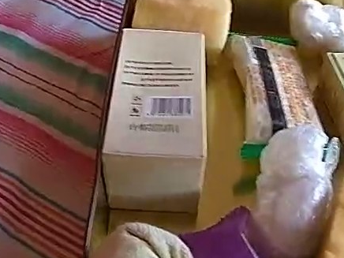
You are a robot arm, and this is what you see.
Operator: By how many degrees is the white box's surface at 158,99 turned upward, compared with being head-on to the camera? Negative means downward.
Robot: 43
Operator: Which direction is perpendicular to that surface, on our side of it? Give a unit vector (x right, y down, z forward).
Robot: (0.02, -0.64, -0.77)
